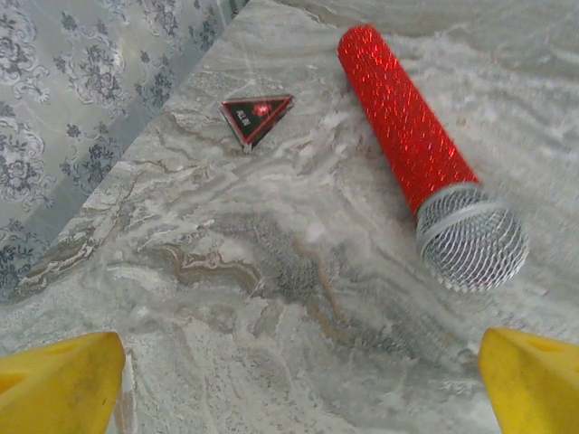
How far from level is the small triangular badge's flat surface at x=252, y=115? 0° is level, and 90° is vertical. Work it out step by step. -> Normal (right, down, forward): (-0.12, -0.56, -0.82)
Up: (-0.15, -0.58, -0.80)
Result: 2 degrees
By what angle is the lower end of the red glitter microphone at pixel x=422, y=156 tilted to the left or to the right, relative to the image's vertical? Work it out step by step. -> Ends: lower x=493, y=286; upper x=351, y=28
Result: 29 degrees right
